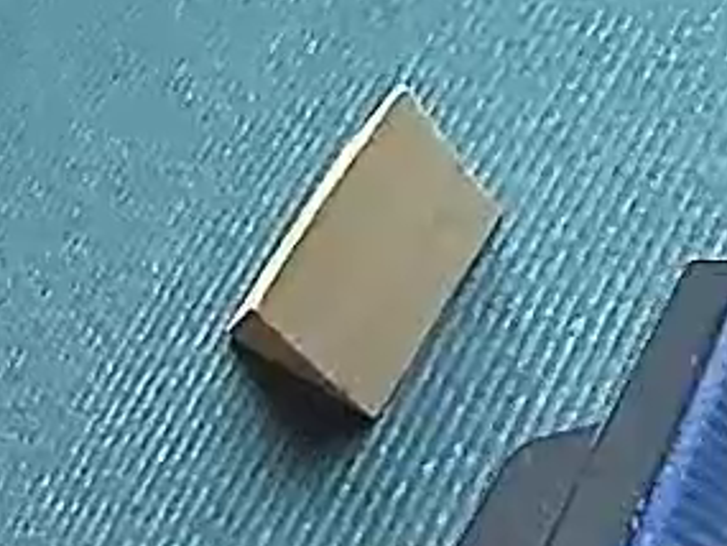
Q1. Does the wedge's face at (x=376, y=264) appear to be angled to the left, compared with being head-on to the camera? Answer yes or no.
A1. no

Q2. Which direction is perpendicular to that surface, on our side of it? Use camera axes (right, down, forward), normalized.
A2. [0.67, 0.36, -0.65]

